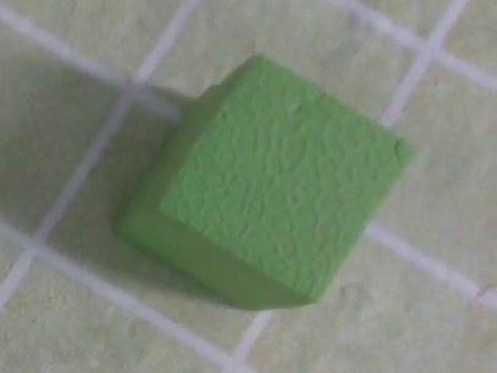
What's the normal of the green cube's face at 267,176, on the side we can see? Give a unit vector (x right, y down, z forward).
(0.34, -0.17, -0.93)
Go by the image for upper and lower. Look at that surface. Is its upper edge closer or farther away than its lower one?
Farther away
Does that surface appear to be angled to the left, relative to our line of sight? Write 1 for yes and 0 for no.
0
